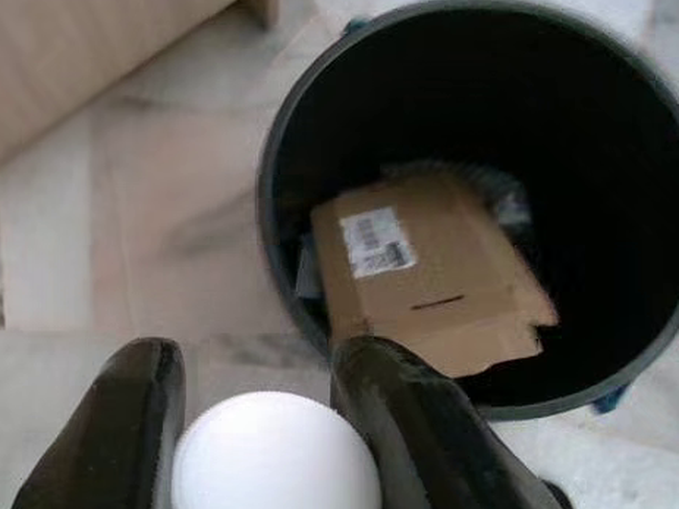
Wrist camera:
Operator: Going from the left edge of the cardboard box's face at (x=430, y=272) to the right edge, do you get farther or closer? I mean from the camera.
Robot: closer
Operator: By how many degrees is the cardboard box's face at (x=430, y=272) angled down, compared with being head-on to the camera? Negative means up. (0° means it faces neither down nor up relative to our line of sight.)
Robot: -50
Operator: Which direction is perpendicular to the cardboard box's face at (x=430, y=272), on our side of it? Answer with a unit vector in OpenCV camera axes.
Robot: [-0.21, -0.78, -0.59]
